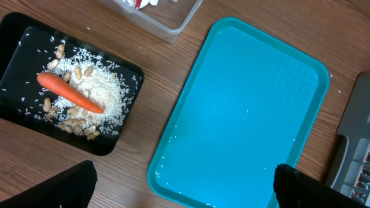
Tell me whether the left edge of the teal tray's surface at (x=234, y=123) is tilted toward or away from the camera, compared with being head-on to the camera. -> toward
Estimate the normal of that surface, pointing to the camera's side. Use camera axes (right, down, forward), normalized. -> (0.10, 0.01, -0.99)
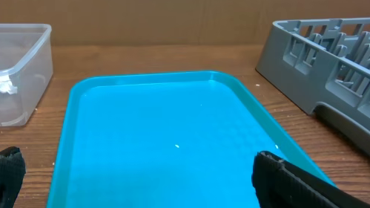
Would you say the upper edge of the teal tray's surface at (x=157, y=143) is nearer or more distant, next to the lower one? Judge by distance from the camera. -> more distant
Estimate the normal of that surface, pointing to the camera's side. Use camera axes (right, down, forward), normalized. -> (0.12, -0.80, -0.59)
